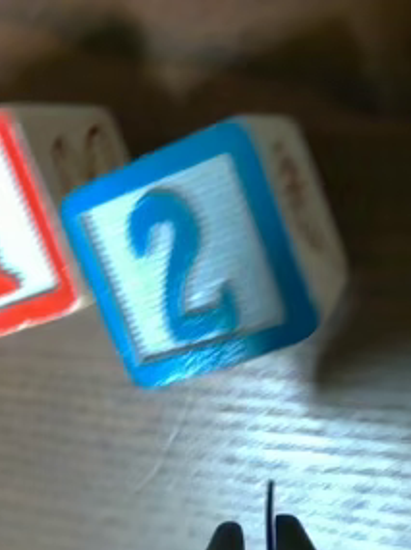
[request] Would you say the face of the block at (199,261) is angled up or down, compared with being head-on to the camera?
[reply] down
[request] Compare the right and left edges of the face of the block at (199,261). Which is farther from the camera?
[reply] left
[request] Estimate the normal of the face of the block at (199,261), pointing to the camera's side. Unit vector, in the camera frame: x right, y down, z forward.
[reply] (-0.30, 0.19, -0.93)
